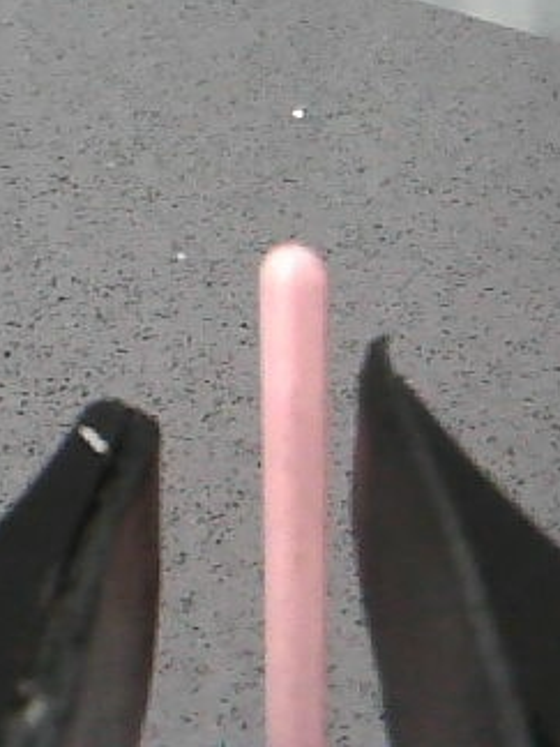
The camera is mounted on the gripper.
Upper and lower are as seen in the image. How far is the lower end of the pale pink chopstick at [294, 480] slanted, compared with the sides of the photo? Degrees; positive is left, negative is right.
0
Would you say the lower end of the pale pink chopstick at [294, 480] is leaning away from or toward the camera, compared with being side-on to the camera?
Away from the camera.
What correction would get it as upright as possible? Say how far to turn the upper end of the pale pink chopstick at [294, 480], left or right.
Turn it right by 2 deg.
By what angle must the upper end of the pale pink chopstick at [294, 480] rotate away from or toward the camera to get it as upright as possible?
Turn it toward the camera by 30 deg.
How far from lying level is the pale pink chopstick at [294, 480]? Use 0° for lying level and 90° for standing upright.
60 deg.
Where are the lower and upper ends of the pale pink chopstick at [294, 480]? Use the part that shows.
[295, 746] and [294, 245]
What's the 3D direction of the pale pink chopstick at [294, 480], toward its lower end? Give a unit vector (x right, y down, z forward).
x=0.00, y=0.97, z=0.26
